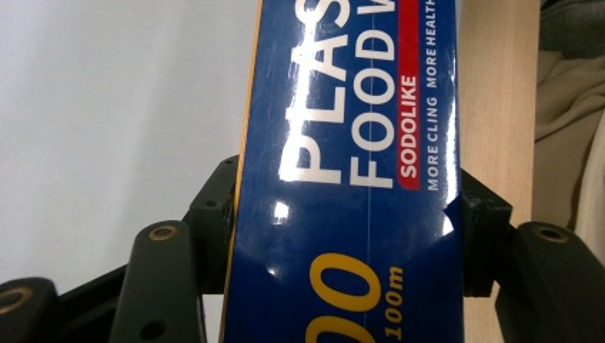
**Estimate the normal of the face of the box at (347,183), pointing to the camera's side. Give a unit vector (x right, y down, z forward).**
[-0.08, -0.22, -0.97]

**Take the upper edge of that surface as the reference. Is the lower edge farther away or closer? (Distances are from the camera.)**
Closer.

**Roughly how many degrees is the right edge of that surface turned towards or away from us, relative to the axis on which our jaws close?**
4 degrees towards us.

